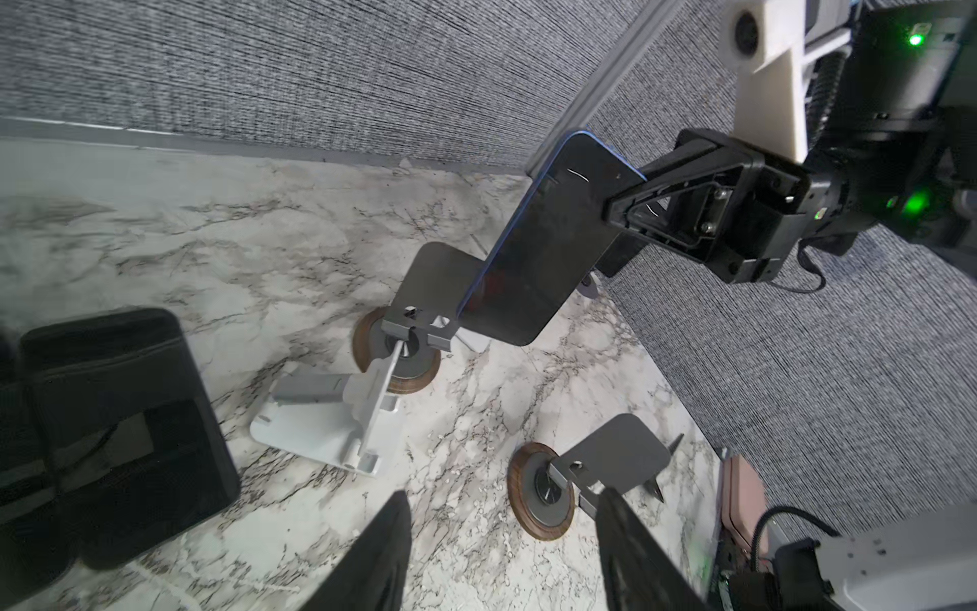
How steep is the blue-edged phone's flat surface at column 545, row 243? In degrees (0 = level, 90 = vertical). 83°
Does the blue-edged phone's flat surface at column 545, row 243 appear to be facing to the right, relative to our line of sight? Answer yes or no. yes
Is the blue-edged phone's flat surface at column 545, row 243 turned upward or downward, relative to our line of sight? down
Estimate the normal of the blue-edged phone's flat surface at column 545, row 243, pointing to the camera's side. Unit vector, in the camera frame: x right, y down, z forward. (0.09, 0.71, -0.70)
